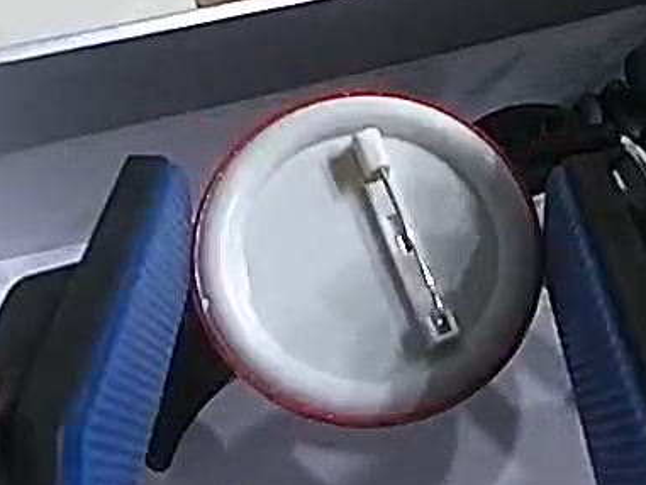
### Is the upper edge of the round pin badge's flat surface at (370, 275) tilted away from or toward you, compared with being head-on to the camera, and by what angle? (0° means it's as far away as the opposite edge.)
7° away

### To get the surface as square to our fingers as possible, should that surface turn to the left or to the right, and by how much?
Turn it 8° left

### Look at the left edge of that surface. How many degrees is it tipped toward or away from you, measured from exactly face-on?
7° toward

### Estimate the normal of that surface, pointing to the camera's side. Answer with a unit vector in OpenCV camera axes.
(0.08, -0.16, -0.98)

